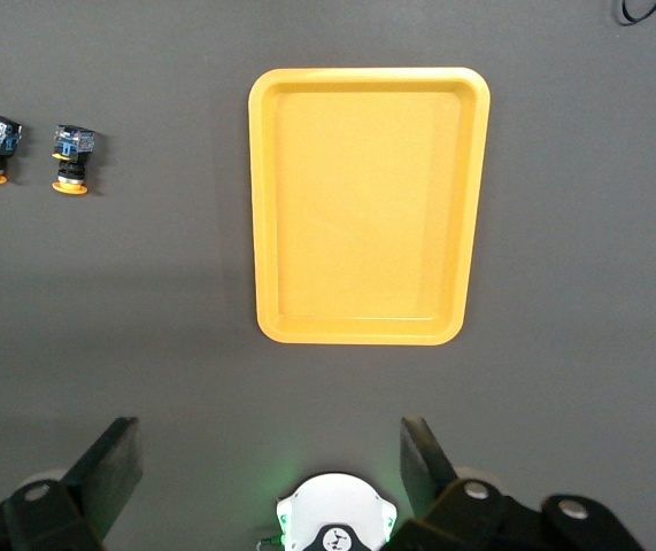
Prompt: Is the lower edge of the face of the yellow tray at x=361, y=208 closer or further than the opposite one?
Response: Further

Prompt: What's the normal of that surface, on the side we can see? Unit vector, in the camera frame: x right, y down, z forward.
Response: (0.03, 0.33, -0.94)

